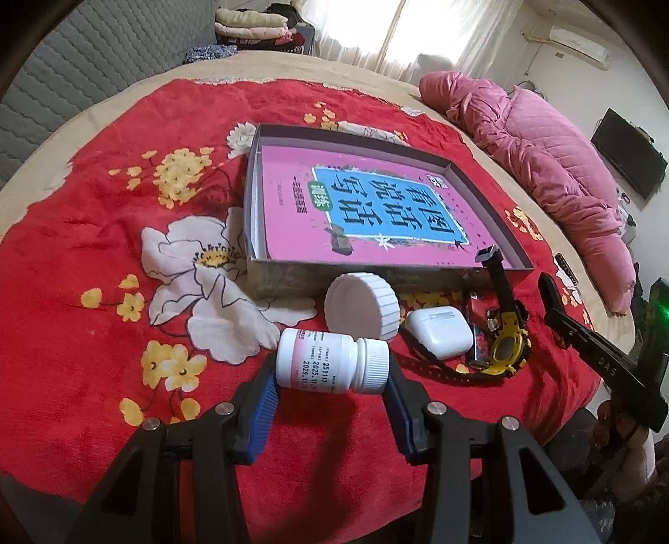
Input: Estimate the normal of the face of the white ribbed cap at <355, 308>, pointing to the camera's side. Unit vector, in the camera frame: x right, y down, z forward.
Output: x=-0.76, y=0.11, z=-0.65
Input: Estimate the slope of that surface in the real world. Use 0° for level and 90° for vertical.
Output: 77°
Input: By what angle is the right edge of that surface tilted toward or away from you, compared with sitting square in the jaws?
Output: 50° toward
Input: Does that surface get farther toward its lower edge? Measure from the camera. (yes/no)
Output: yes
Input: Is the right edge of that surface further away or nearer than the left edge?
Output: nearer
